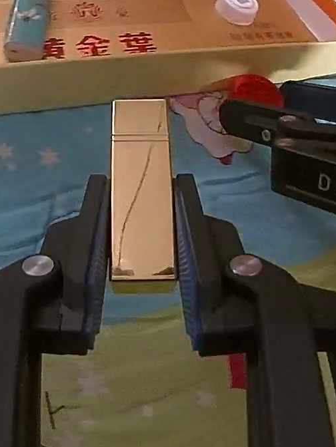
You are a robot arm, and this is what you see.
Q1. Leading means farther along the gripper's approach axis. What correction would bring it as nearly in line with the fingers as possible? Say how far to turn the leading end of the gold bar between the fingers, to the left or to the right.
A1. turn it right by 1°

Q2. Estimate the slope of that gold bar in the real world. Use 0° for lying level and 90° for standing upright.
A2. 6°

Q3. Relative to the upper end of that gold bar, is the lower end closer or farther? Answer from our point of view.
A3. closer

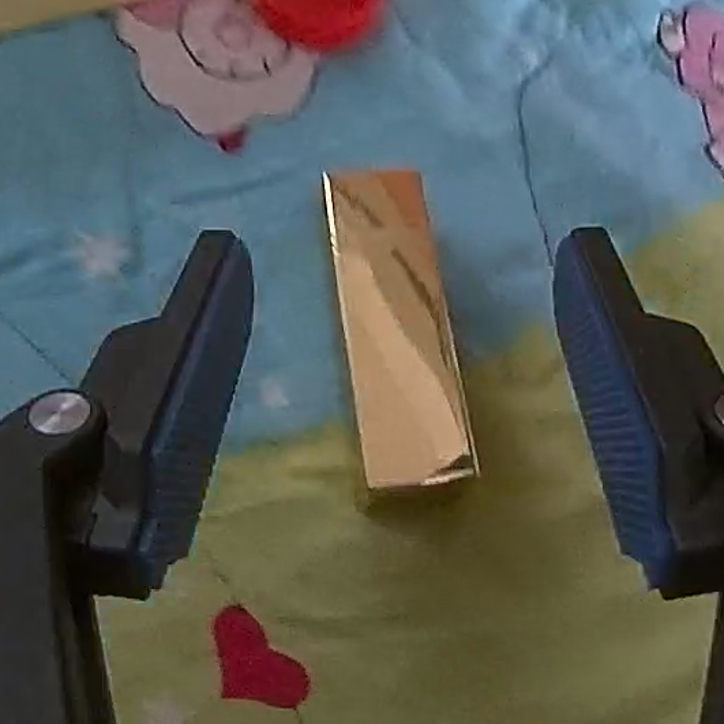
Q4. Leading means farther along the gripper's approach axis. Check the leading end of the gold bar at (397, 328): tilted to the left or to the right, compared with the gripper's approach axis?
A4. left

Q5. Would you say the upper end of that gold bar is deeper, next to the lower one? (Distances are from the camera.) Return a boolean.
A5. true

